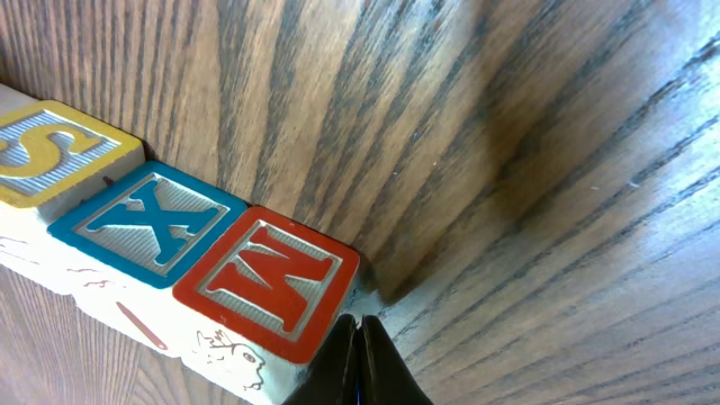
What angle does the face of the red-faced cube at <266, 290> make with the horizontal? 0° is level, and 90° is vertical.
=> 83 deg
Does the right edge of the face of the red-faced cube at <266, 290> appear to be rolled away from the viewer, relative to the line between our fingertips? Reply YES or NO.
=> YES
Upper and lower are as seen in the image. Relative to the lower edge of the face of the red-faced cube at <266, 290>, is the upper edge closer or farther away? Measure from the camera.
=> Farther away
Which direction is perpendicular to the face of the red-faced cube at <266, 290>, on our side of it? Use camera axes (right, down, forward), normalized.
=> (0.21, -0.64, -0.74)
